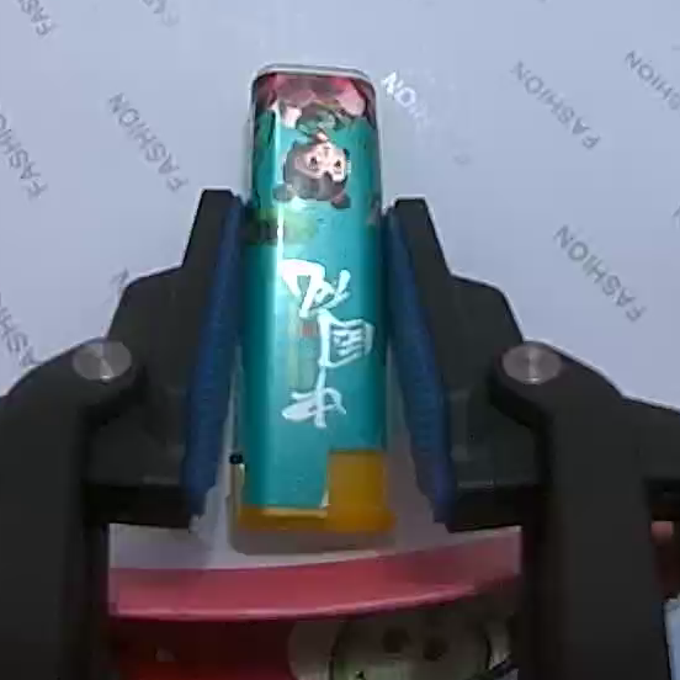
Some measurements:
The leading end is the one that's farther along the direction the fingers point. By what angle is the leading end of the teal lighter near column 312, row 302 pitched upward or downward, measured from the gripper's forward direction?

43° up.

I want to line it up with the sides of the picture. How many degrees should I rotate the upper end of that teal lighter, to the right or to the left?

Turn it 1° left.

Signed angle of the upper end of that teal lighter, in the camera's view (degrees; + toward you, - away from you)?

-12

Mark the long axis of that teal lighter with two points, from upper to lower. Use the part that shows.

column 315, row 68 and column 309, row 532

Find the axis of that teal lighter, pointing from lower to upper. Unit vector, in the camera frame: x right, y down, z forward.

(0.00, -0.99, 0.14)

